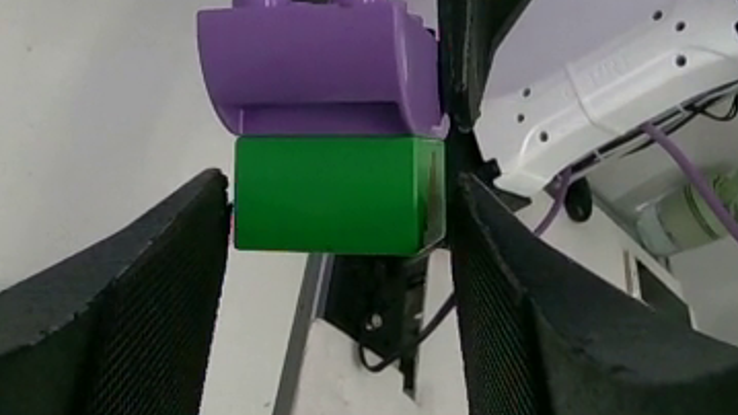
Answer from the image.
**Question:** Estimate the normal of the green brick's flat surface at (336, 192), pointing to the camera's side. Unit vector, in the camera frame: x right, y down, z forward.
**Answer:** [-0.15, 0.10, -0.98]

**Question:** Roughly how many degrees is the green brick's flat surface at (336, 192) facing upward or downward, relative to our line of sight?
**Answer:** 4° downward

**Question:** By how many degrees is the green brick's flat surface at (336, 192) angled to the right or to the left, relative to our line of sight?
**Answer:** 11° to the left

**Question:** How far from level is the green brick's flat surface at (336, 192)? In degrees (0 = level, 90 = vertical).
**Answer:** 65°

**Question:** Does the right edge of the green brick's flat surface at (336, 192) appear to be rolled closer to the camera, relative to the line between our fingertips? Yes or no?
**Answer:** Yes

